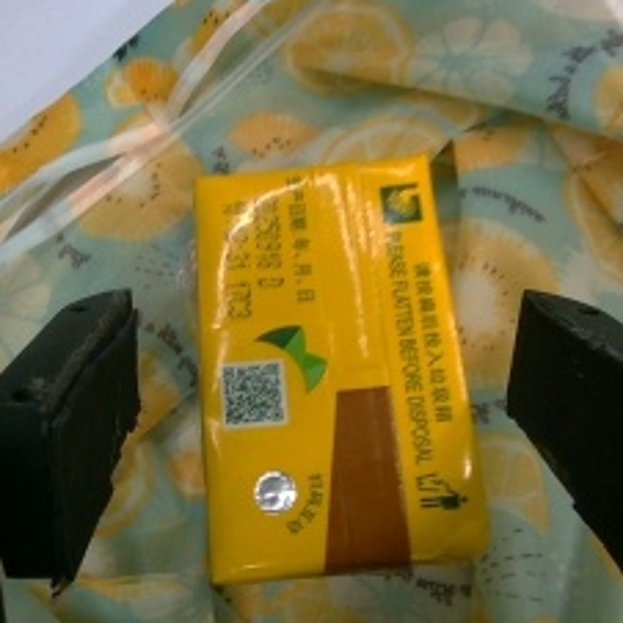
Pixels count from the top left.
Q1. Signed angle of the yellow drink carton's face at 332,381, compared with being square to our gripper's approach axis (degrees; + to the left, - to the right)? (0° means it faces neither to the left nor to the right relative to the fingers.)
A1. 3

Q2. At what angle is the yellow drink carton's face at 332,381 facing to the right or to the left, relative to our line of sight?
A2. 3° right.

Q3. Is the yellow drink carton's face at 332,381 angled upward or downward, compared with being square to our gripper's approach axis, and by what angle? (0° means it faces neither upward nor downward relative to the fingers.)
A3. 34° up.

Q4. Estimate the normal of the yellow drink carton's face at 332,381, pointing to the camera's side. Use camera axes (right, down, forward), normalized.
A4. (0.02, -0.23, -0.97)

